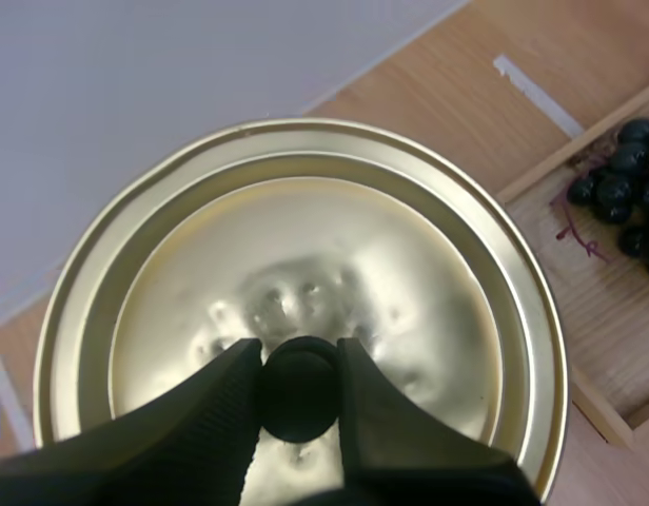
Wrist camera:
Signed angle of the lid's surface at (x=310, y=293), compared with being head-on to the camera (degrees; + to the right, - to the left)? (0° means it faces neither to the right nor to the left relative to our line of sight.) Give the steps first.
Normal (right, down, forward): (-0.06, -0.11, -0.99)
Result: -5

